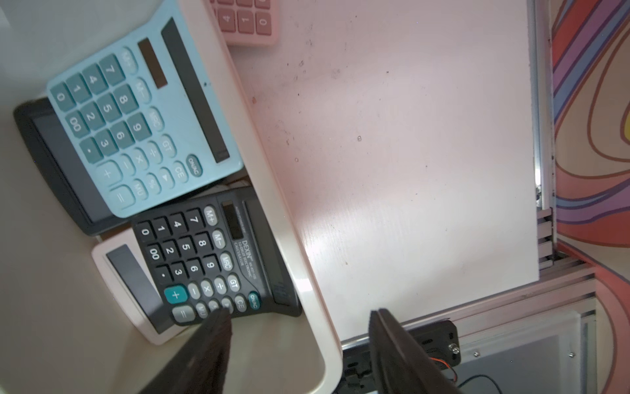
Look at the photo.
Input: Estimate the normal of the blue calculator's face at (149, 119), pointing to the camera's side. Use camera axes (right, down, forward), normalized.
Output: [-0.05, 0.25, -0.97]
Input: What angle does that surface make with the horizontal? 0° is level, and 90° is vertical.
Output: 9°
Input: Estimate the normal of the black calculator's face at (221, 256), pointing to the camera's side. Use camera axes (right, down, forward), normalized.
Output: [-0.07, 0.26, -0.96]
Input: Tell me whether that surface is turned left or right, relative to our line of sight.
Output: Left
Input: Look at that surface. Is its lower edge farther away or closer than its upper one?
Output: Farther away
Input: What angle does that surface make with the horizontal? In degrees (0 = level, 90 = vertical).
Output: 10°
